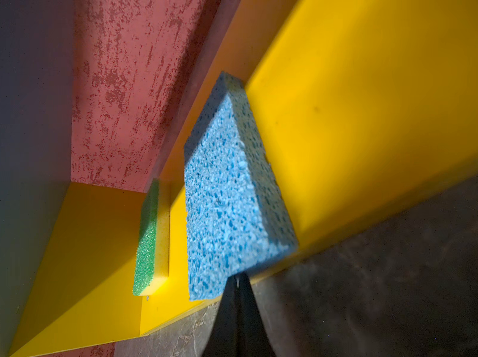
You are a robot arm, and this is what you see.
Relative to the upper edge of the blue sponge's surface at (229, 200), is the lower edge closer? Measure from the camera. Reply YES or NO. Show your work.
Normal (right, down, forward): (-0.81, -0.19, -0.55)
Result: YES

